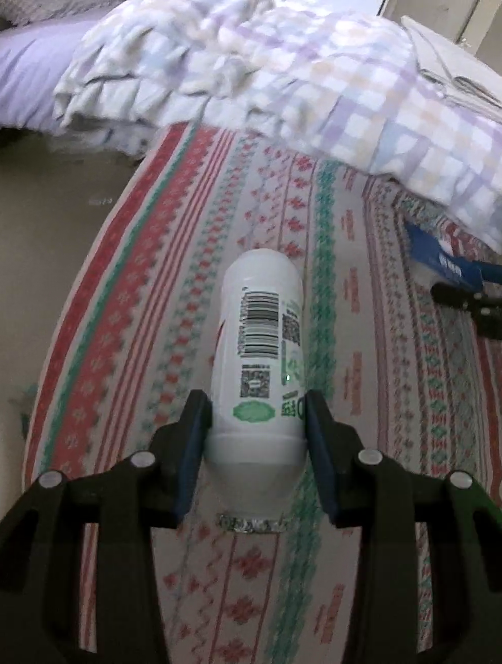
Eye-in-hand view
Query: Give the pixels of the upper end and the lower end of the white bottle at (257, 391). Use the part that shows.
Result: (261, 248) and (253, 532)
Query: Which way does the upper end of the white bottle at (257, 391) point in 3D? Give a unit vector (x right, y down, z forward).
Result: x=0.03, y=-0.88, z=0.47
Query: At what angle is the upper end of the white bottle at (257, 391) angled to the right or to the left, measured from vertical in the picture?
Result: To the right by 2 degrees.
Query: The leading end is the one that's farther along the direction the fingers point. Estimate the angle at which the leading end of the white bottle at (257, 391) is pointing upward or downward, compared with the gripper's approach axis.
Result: Upward by 45 degrees.
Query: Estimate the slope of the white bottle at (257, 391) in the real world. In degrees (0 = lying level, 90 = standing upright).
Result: 0 degrees.
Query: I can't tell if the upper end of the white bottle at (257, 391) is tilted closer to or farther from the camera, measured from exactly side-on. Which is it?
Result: Farther from the camera.
